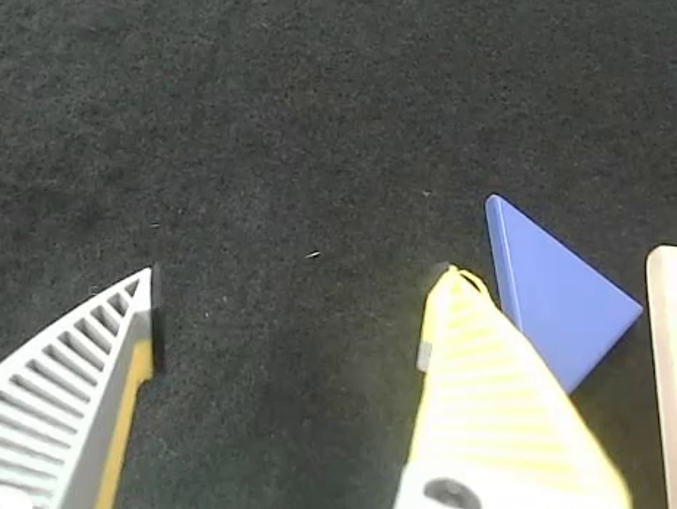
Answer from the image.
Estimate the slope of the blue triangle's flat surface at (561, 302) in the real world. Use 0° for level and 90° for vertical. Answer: 1°.
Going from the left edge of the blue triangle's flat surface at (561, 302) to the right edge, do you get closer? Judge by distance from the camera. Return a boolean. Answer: False
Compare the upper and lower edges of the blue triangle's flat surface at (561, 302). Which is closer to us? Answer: Lower.
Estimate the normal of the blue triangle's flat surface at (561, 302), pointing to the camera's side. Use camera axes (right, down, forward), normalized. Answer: (0.13, -0.44, -0.89)
